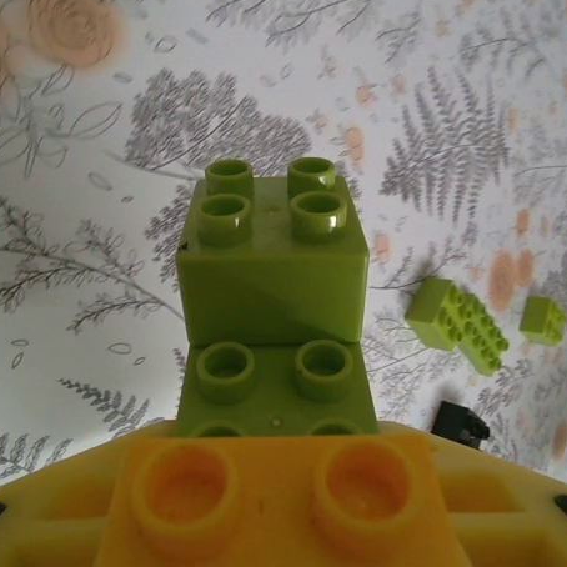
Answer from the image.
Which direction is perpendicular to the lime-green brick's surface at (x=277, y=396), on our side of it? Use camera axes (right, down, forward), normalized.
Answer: x=-0.03, y=-0.78, z=-0.62
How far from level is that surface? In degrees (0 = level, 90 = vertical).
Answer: 68°.
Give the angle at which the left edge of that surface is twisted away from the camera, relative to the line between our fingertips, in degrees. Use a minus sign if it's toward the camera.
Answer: 2
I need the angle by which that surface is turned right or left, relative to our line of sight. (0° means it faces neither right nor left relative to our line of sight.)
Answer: Left by 3°.
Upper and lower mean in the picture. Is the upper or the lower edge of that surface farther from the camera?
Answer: The upper edge.
